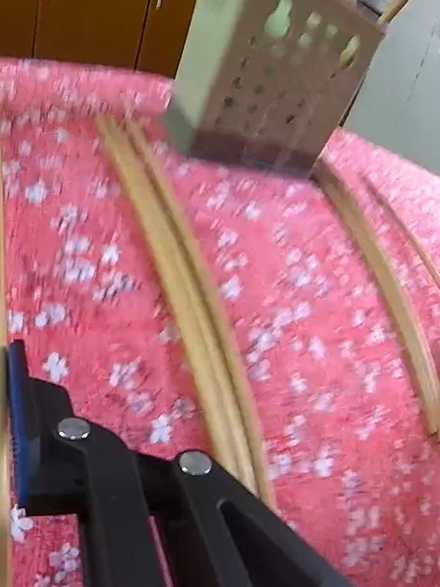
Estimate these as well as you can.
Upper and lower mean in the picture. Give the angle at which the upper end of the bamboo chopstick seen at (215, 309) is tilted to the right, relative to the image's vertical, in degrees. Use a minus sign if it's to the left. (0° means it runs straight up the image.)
-20

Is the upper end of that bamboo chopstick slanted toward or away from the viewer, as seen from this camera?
Away.

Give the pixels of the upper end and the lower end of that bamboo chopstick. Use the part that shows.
(126, 119) and (268, 509)

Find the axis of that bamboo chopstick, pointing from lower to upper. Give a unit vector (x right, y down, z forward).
x=-0.35, y=-0.82, z=0.45

